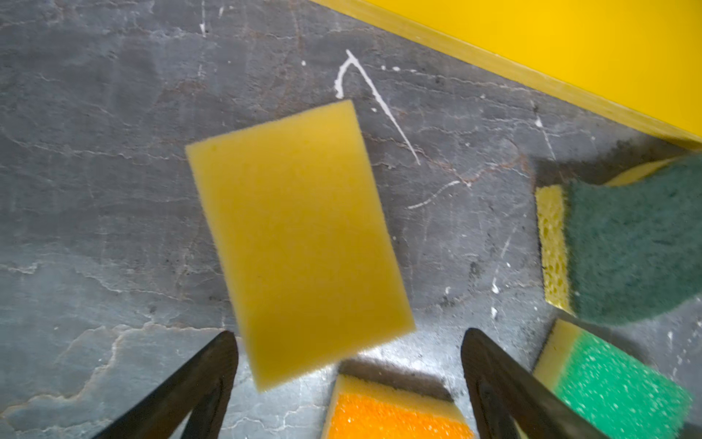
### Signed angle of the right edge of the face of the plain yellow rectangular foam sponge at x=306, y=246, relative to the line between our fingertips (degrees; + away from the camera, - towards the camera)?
5

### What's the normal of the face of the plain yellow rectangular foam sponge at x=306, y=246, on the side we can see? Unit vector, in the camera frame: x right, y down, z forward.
x=0.10, y=0.01, z=-0.99

